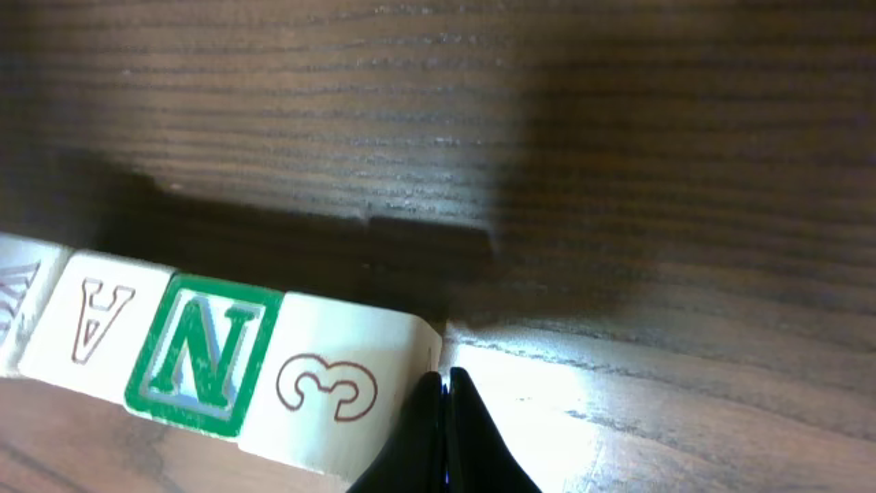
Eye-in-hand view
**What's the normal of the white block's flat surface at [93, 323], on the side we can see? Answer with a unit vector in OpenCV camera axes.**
[-0.27, -0.31, -0.91]

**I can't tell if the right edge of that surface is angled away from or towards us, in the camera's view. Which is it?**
towards

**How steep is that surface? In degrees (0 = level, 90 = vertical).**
34°

